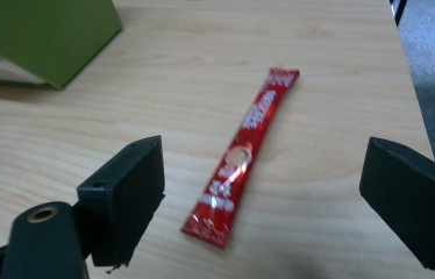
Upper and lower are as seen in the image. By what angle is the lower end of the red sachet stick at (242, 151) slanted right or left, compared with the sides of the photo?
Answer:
left by 25°
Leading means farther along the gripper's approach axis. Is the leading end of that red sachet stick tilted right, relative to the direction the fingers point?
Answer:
yes
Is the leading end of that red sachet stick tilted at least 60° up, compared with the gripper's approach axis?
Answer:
no
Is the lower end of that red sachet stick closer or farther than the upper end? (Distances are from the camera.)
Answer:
closer
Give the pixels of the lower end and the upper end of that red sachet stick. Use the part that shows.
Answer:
(200, 240) and (283, 64)
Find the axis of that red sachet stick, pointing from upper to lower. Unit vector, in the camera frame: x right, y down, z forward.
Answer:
[-0.42, 0.74, -0.53]
